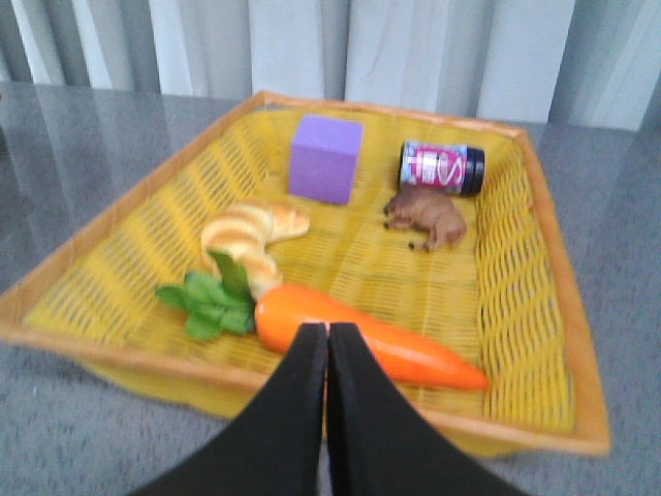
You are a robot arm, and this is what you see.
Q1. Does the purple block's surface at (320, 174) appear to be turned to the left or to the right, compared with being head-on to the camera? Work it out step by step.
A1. Normal (right, down, forward): [-0.16, 0.65, -0.75]
Result: To the left.

